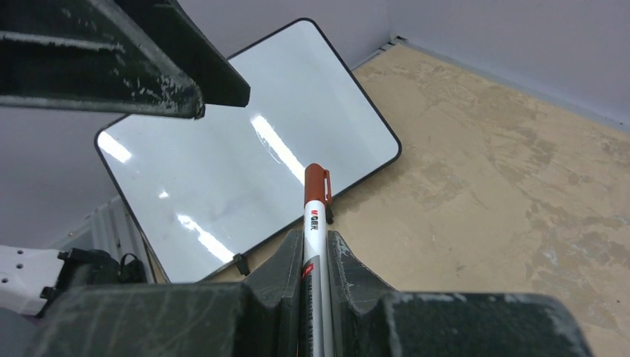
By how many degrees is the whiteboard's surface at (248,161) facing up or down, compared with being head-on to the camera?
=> Up by 14 degrees.
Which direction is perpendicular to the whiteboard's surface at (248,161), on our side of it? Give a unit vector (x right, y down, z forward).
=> x=0.01, y=-0.19, z=-0.98
